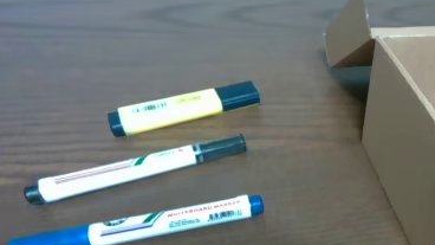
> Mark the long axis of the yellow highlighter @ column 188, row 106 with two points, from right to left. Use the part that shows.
column 258, row 90 and column 109, row 125
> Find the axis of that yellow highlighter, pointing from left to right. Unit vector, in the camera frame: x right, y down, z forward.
(0.95, -0.29, 0.11)
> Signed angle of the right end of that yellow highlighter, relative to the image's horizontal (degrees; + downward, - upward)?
-13
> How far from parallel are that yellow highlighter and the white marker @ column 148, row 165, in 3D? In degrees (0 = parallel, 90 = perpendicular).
3 deg.
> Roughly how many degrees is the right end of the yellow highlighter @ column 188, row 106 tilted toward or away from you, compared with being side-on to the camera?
Away by 4 deg.
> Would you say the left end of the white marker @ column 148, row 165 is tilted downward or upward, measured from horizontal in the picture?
Down.
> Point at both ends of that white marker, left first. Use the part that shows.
column 25, row 195 and column 244, row 142
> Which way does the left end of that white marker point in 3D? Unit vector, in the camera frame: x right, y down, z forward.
(-0.97, 0.24, -0.10)
